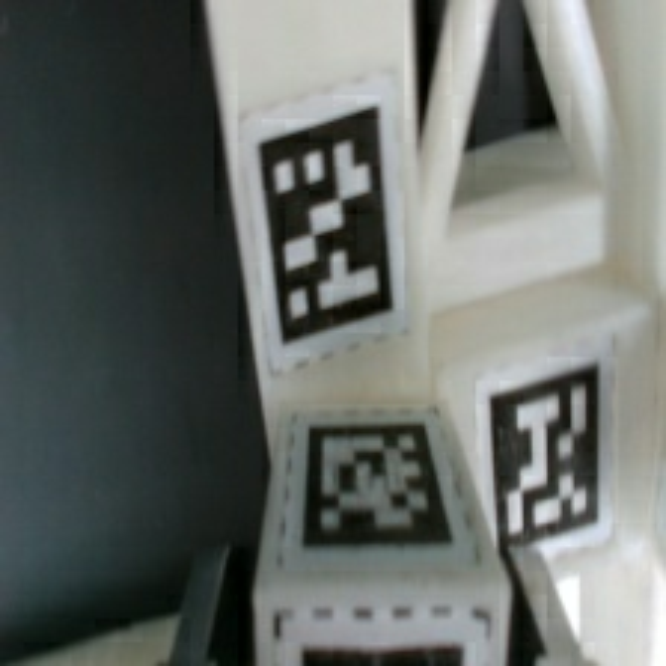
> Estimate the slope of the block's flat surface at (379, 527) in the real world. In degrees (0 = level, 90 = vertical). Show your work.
Normal (right, down, forward): x=-0.02, y=-0.91, z=-0.40
Up: x=0.00, y=0.35, z=-0.94
Result: 87°
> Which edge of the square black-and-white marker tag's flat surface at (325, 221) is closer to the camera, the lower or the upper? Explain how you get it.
Normal (right, down, forward): x=0.03, y=0.37, z=-0.93
Result: The upper edge
